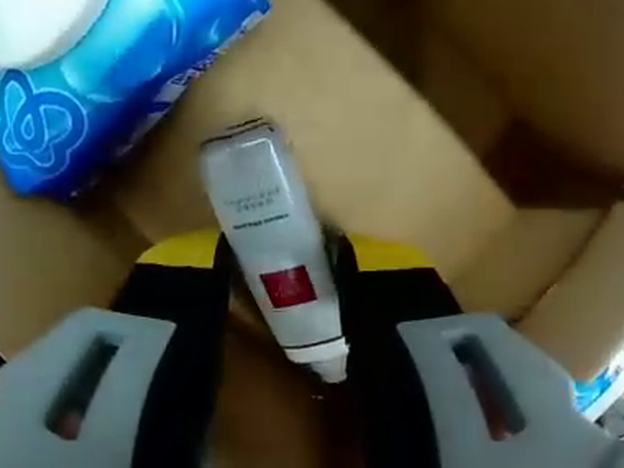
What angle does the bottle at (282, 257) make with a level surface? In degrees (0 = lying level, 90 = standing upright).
0°
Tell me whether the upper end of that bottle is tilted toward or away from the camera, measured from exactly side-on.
toward
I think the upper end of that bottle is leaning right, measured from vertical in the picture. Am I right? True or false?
false
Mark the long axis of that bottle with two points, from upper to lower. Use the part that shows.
(240, 124) and (328, 386)
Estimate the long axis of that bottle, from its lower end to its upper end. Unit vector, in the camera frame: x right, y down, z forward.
x=-0.26, y=-0.88, z=-0.41
